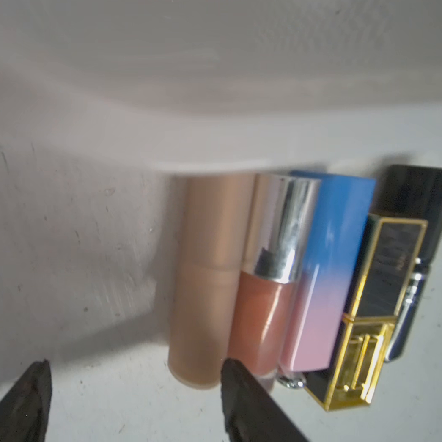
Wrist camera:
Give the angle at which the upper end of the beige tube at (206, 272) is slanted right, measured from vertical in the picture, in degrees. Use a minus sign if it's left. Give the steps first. Ends: upper (222, 168); lower (189, 386)
Result: 9
